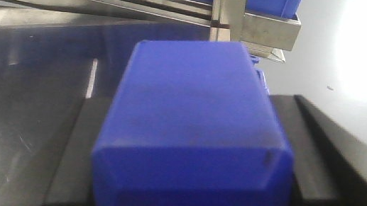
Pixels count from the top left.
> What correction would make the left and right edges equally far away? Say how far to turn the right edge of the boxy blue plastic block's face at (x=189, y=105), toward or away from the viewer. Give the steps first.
Normal (right, down, forward): (-0.04, -0.83, -0.56)
Result: Turn it 3° away from the viewer
